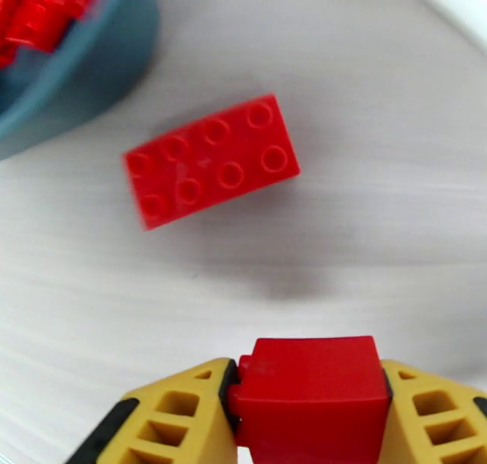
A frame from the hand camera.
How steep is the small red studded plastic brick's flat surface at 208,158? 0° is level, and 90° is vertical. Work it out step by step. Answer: Normal (right, down, forward): (-0.02, 0.19, -0.98)
Up: (-0.07, 0.15, -0.99)
Result: 4 degrees
